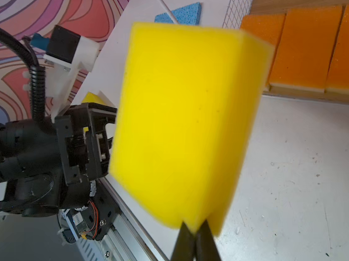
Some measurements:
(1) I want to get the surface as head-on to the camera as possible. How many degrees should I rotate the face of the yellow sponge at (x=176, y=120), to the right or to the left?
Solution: Turn it right by 37 degrees
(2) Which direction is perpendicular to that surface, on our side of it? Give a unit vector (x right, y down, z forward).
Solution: x=-0.61, y=0.10, z=-0.78
